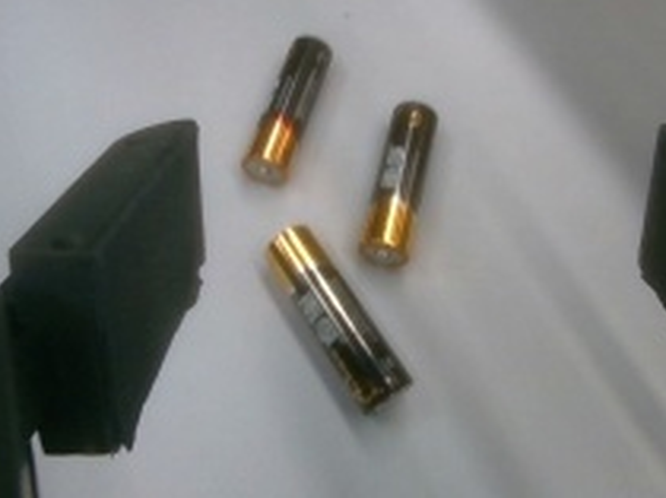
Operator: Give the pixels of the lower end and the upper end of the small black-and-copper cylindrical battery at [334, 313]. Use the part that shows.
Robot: [389, 399] and [281, 232]
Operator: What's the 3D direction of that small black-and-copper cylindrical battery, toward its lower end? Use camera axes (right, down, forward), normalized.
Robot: [0.53, 0.76, -0.38]
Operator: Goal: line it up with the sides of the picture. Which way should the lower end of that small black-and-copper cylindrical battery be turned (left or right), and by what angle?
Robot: turn it 33° left
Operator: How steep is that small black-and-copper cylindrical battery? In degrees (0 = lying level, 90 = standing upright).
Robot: 2°
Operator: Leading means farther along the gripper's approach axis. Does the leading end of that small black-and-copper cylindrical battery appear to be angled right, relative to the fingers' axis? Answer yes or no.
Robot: no
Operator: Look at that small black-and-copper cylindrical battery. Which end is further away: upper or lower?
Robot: upper
